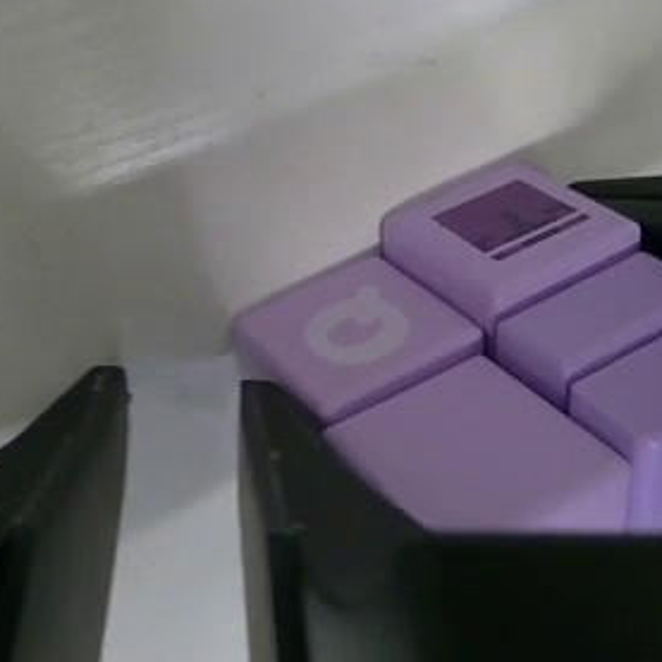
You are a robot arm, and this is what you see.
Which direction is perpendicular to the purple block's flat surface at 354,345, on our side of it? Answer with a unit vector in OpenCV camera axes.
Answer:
(-0.11, -0.76, -0.64)
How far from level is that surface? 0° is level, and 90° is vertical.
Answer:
89°
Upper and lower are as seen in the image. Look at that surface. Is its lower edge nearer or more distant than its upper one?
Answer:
Nearer
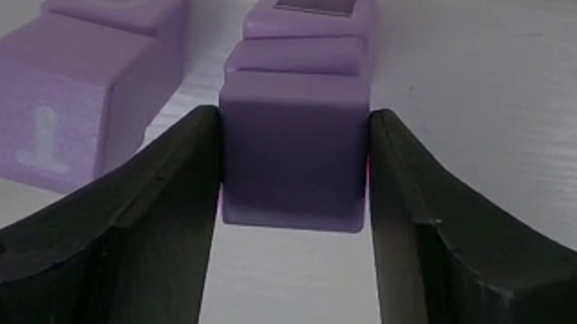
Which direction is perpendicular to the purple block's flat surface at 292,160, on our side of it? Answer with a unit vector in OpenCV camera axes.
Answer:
(-0.13, 0.46, -0.88)
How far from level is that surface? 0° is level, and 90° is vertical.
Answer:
2°
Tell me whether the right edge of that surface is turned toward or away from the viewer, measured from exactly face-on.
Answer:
Toward
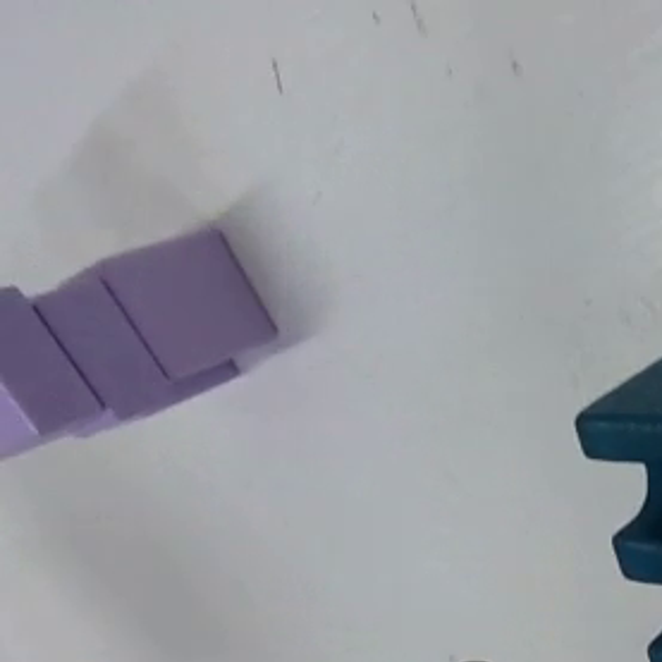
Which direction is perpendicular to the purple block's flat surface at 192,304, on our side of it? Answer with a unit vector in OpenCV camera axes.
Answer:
(0.44, -0.21, -0.87)
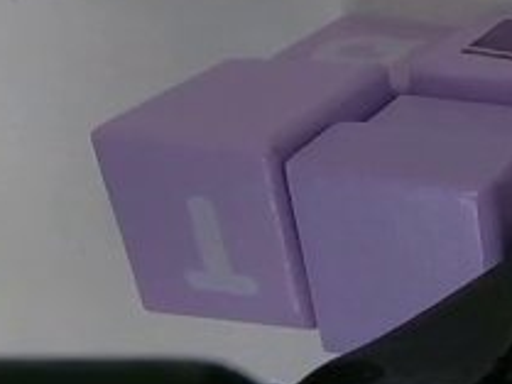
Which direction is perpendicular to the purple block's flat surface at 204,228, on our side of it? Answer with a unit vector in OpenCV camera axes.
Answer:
(-0.60, 0.44, -0.67)
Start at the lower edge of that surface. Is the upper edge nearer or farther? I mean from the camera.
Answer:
Nearer
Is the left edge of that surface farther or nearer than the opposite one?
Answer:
Farther
